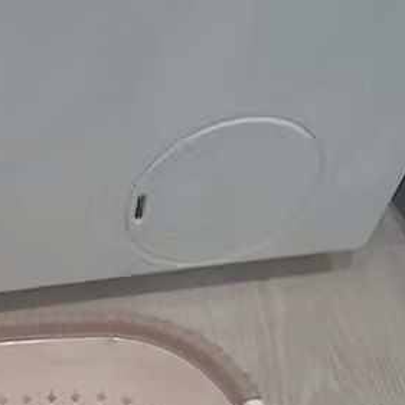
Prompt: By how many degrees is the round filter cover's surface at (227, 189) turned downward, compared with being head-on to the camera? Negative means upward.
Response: 48

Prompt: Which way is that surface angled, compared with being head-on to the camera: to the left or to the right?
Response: right

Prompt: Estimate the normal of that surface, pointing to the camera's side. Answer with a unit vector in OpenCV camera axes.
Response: (0.22, 0.73, -0.65)

